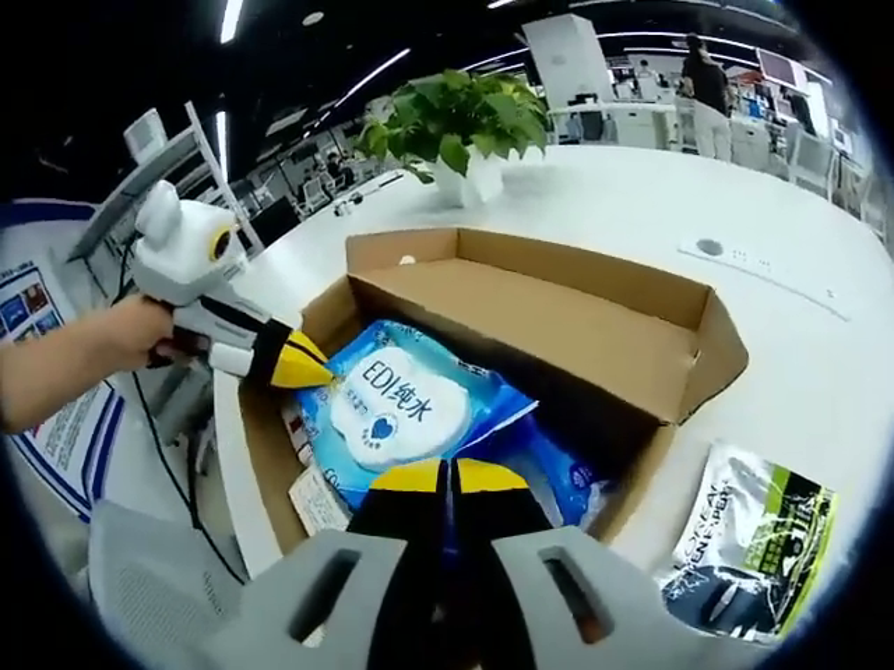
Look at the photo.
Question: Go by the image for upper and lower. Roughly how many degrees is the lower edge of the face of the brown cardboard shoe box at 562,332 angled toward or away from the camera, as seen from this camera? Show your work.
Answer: Normal (right, down, forward): (0.02, -0.91, -0.42)
Result: 68° toward

